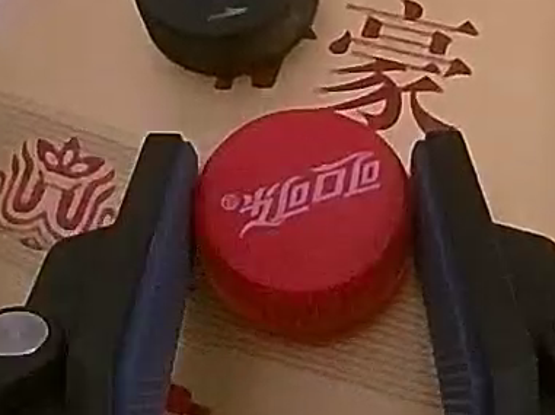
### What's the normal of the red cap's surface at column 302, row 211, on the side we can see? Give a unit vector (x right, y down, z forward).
[-0.07, -0.40, -0.91]

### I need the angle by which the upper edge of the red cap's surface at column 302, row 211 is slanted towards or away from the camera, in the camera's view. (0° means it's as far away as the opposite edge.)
Away from the camera by 23°.

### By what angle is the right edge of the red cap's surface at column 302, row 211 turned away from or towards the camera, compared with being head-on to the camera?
Towards the camera by 3°.

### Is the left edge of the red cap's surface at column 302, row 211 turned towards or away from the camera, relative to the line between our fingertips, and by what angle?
Away from the camera by 3°.

